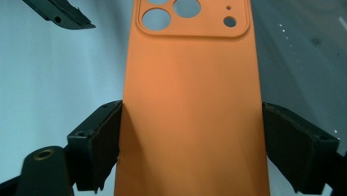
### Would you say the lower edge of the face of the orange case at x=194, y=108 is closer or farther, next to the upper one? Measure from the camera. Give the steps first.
Normal (right, down, forward): [0.00, -0.24, -0.97]
Result: closer

